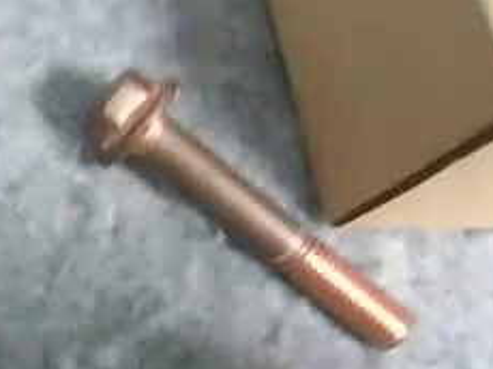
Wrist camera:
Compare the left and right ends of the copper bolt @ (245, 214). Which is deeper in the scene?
right
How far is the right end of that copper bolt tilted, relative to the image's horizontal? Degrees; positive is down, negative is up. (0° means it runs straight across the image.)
39
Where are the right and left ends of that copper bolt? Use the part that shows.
(401, 340) and (101, 97)
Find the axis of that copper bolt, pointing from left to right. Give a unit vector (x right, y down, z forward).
x=0.73, y=0.63, z=0.28
